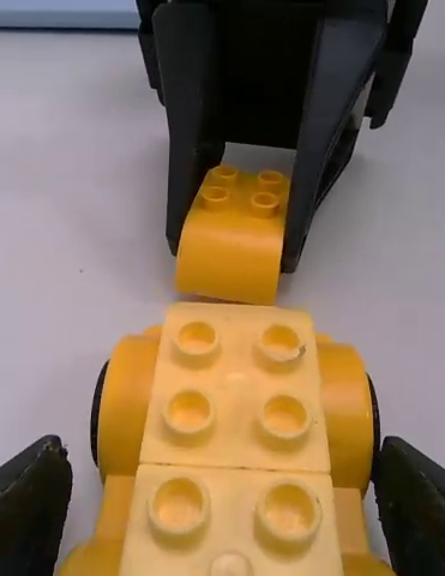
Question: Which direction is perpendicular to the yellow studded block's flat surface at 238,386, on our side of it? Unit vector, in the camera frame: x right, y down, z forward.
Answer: (0.03, -0.71, -0.70)

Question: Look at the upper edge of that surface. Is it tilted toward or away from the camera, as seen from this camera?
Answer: away

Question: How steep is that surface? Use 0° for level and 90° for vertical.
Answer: 1 degree

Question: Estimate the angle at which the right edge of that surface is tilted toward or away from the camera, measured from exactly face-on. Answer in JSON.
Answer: {"direction": "away", "degrees": 4}

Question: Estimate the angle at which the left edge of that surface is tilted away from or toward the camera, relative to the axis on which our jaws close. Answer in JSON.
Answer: {"direction": "toward", "degrees": 2}

